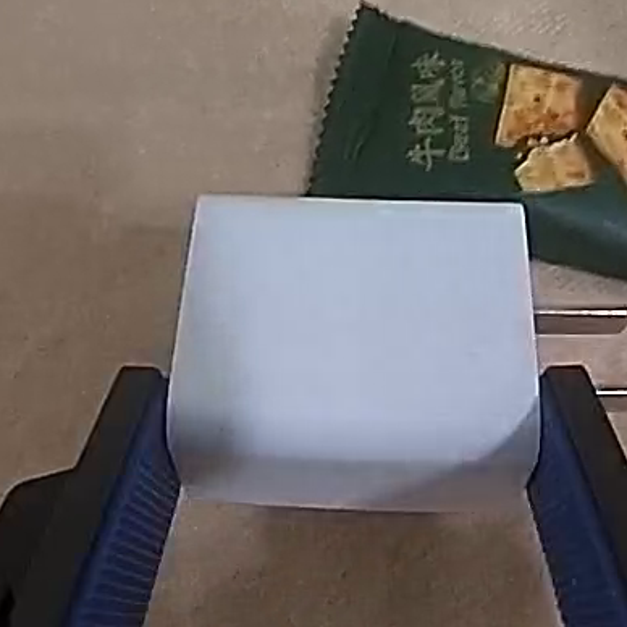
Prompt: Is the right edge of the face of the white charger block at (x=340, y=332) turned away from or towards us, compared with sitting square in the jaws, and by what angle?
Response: 1 degree towards us

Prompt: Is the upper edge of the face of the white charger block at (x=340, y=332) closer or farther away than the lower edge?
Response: farther away

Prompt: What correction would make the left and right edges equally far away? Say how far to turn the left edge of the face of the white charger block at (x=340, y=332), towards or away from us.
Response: turn it 1 degree towards us

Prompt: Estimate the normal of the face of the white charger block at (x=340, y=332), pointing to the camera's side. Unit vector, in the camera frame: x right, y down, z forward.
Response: x=-0.04, y=-0.44, z=-0.90

